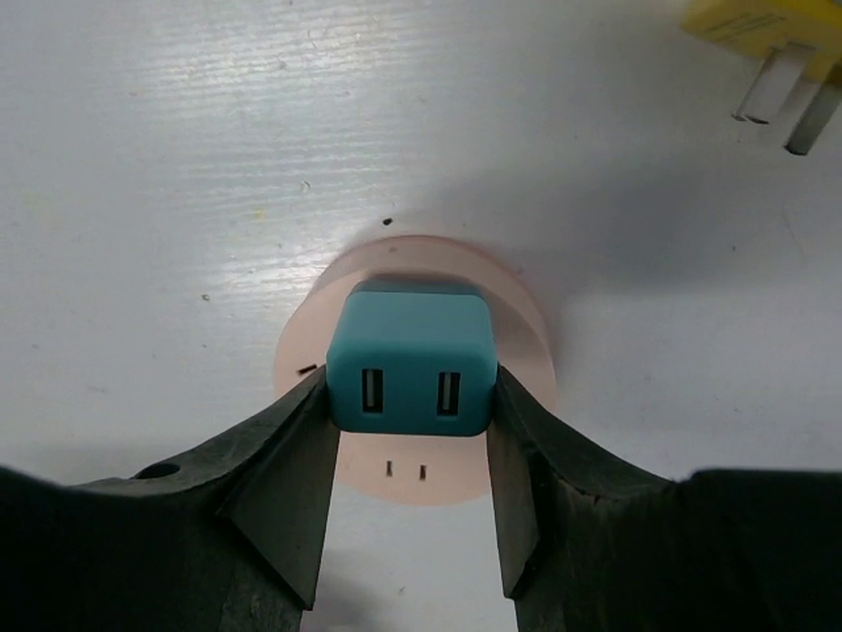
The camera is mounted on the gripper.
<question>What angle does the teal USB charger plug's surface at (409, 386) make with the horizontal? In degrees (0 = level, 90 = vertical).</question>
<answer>8 degrees</answer>
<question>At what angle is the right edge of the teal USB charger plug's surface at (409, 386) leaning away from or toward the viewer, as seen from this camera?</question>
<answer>toward the viewer by 3 degrees</answer>
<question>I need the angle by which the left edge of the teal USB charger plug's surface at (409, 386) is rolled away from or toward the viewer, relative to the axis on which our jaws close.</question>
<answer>0 degrees</answer>
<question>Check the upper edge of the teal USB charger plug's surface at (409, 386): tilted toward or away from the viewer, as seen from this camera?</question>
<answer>toward the viewer</answer>
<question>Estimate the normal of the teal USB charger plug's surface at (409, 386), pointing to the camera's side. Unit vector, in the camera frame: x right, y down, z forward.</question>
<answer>(-0.02, 0.33, -0.94)</answer>
